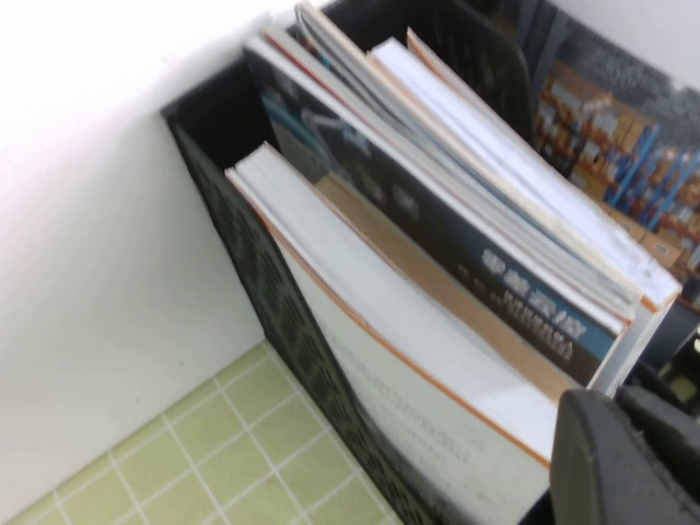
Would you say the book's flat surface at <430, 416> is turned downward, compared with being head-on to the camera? Yes
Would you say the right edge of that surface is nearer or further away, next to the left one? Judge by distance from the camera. Nearer
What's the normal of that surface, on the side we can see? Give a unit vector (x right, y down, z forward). x=-0.68, y=0.67, z=-0.31
